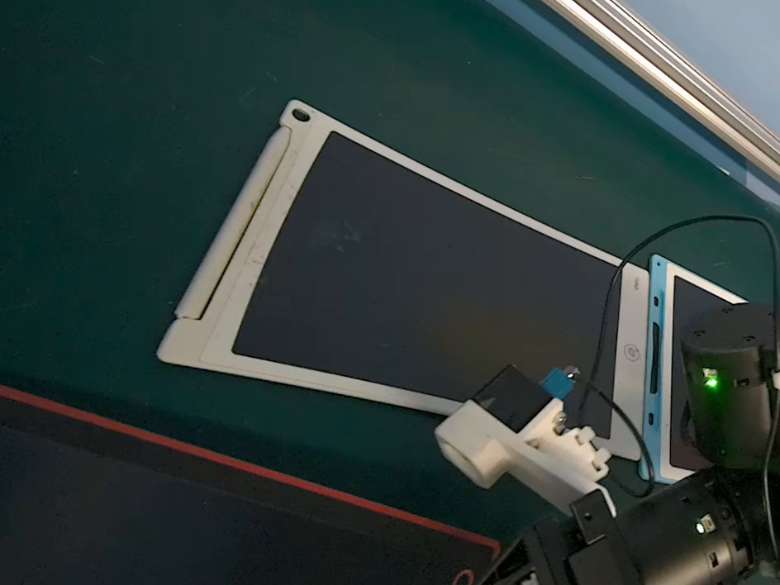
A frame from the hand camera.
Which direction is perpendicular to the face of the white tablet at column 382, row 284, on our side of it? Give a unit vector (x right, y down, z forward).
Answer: x=0.28, y=-0.39, z=-0.88
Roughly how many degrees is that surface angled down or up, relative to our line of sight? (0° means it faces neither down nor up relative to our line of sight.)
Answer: up by 24 degrees
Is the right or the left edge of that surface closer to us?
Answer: left
